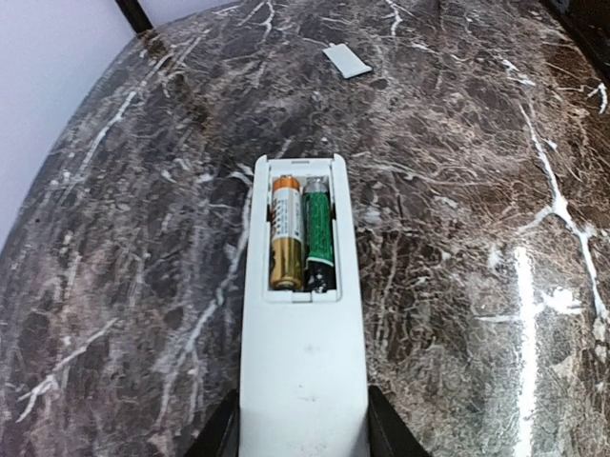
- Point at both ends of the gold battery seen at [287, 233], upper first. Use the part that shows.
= [286, 176] and [287, 290]
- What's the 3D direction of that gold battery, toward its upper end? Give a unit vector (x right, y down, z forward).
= x=-0.04, y=-0.84, z=0.54
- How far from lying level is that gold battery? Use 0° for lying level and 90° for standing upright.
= 4°
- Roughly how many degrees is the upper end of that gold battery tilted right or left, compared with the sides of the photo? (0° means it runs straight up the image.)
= Left by 1°
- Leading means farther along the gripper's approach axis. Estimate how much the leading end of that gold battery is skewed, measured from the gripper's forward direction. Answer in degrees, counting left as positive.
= 1
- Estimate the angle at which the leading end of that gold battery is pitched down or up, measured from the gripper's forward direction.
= Up by 33°
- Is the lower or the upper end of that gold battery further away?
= The upper end
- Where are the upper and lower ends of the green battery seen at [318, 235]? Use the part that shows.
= [316, 178] and [320, 291]
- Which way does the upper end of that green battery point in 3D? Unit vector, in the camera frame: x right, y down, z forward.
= x=-0.01, y=-0.83, z=0.56
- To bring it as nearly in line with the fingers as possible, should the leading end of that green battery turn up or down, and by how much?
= Turn it down by 32°
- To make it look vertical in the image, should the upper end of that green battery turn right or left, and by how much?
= Turn it right by 2°
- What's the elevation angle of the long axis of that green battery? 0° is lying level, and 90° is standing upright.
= 5°
